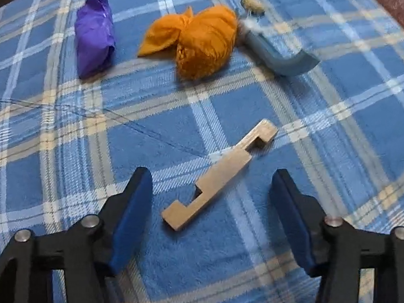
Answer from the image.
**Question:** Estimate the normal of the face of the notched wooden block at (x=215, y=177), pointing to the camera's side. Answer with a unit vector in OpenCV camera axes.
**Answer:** (0.00, -0.35, -0.94)

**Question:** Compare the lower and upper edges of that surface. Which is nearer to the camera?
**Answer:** the lower edge

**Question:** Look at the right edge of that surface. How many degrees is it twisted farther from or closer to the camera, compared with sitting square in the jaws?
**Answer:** farther from the camera by 1°

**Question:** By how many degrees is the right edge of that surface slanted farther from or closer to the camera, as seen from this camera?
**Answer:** farther from the camera by 3°

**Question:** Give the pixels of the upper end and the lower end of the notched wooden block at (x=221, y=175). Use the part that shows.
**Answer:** (x=269, y=120) and (x=171, y=227)

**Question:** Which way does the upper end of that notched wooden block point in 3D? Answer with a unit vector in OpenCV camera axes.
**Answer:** (0.67, -0.69, 0.27)

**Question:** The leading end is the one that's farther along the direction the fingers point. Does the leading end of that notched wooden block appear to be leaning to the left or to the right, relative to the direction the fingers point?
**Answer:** to the right

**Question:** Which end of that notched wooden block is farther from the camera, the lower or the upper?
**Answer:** the upper end

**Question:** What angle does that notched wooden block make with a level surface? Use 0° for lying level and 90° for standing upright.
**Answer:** 1°

